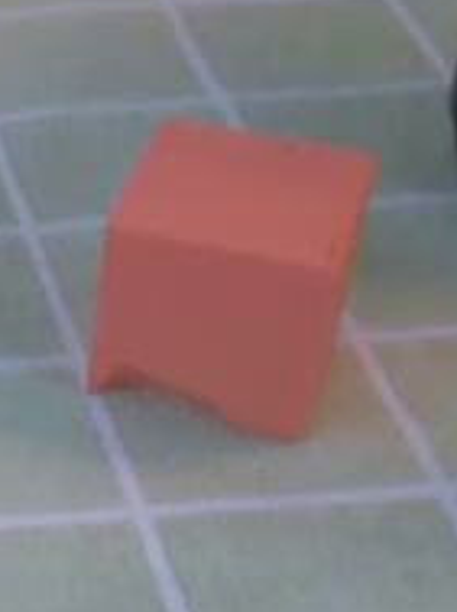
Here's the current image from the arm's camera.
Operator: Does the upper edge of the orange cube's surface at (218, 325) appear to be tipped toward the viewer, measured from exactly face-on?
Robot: yes
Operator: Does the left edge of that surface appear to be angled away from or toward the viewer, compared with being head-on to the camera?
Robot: away
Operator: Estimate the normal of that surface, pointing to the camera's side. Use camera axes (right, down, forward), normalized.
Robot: x=-0.21, y=0.55, z=-0.81
